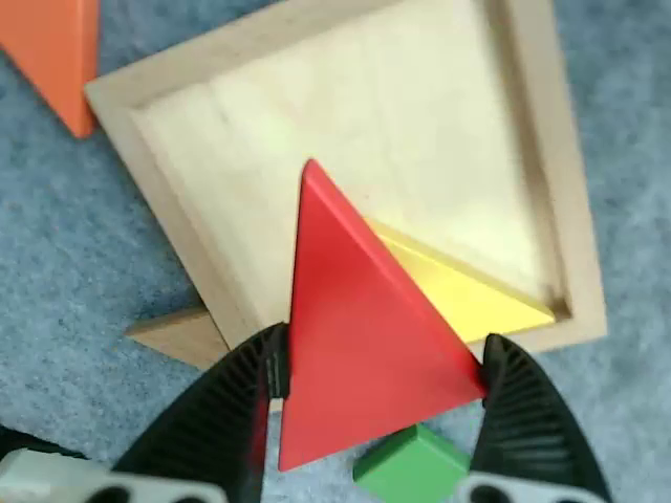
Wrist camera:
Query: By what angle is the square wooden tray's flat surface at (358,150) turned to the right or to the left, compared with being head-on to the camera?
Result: 0 deg
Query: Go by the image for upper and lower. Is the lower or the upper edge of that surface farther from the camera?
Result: lower
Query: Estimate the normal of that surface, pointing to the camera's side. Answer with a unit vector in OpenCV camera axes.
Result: x=-0.05, y=0.42, z=-0.91
